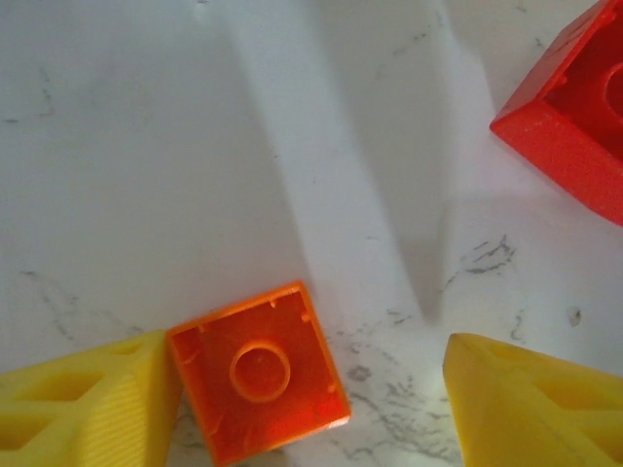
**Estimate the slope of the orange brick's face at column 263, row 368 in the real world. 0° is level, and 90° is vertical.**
11 degrees

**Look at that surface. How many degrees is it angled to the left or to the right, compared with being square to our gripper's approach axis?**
to the left by 2 degrees

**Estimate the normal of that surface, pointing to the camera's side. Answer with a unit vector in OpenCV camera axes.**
x=-0.04, y=-0.18, z=-0.98

